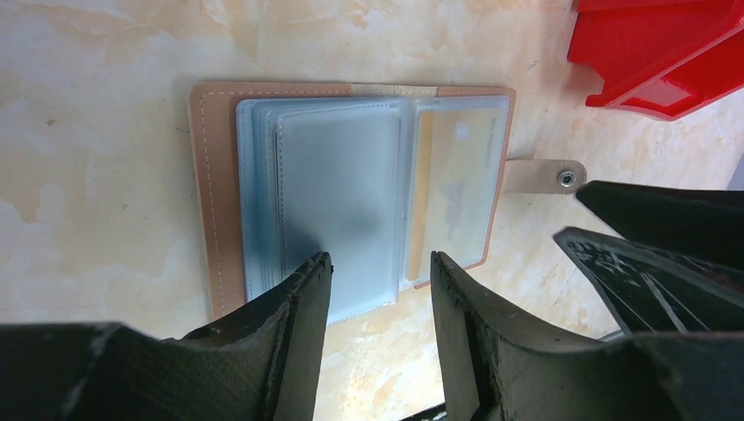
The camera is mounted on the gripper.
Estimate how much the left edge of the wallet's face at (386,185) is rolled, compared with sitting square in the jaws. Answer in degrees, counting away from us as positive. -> -36
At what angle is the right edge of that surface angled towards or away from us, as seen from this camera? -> away by 39 degrees
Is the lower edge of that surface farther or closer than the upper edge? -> farther
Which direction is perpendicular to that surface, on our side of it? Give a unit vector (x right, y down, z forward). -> x=0.57, y=0.31, z=-0.76
